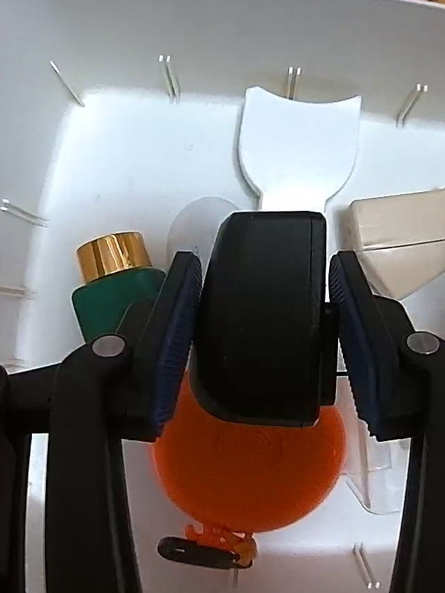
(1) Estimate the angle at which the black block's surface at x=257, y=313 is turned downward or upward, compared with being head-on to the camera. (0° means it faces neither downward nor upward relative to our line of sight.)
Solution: 12° up
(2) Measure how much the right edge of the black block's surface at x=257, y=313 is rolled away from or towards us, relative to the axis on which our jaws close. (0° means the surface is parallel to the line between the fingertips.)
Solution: 8° towards
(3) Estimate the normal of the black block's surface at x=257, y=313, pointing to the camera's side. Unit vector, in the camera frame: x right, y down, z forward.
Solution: (-0.21, -0.24, -0.95)
